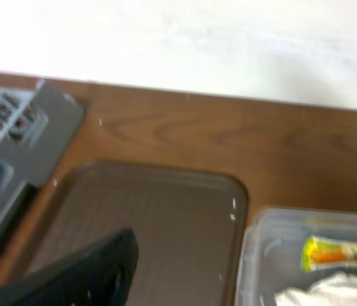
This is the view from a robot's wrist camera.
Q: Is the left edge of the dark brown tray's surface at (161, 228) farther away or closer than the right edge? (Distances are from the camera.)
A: Farther away.
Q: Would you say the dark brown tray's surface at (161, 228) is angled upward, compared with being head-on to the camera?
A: Yes.
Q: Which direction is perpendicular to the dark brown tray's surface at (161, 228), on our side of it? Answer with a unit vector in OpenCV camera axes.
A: [-0.21, -0.53, -0.82]
